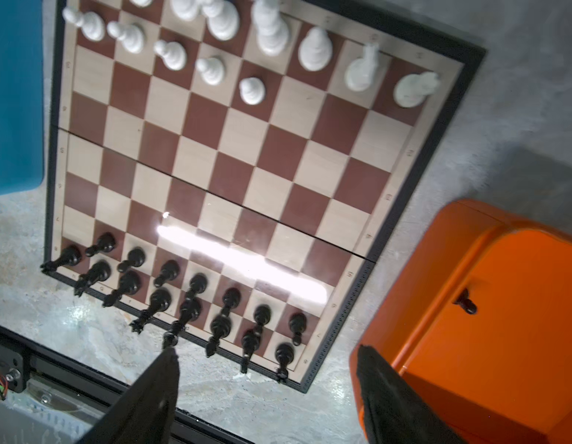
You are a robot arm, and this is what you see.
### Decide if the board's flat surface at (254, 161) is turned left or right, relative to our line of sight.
left

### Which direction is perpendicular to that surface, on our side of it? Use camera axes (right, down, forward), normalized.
x=-0.08, y=0.29, z=-0.95

